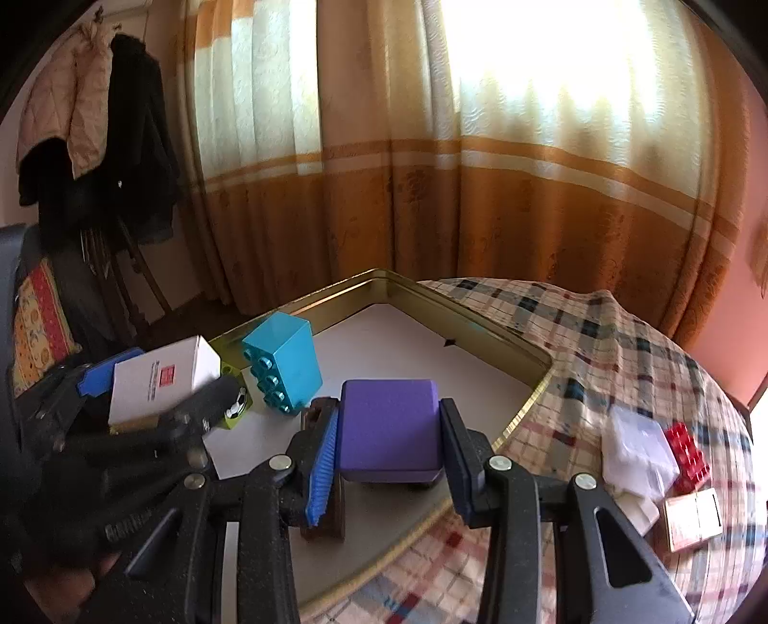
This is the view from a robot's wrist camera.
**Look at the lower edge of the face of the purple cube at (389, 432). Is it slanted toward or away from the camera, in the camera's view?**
Toward the camera

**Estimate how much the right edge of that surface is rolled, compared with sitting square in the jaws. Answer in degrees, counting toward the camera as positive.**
2

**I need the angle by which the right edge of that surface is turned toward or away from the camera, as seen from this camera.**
1 degree toward the camera

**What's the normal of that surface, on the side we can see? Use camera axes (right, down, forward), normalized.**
x=-0.04, y=-0.68, z=-0.74

